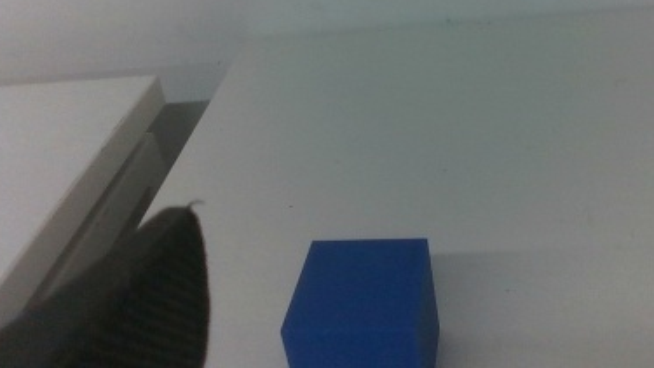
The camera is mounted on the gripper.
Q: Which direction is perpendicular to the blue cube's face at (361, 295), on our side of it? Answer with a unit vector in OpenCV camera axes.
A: [-0.19, -0.78, -0.60]
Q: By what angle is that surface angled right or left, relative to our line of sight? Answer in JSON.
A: {"direction": "left", "degrees": 13}
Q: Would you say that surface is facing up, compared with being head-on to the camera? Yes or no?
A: yes
